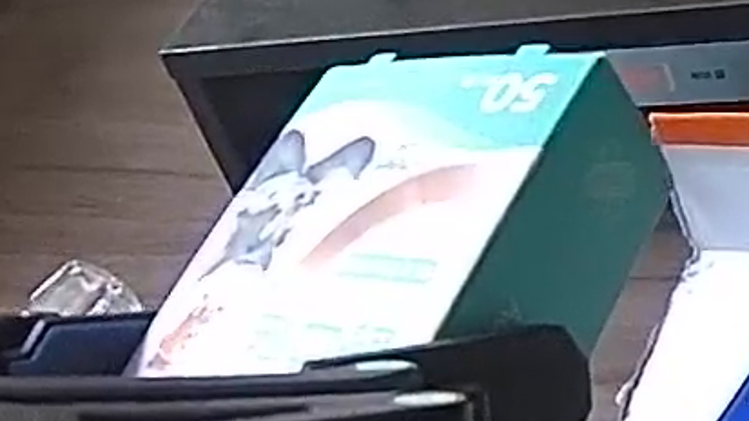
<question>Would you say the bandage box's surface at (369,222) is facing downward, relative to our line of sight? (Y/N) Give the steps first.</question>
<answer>Normal (right, down, forward): x=-0.52, y=-0.67, z=-0.53
Result: N</answer>
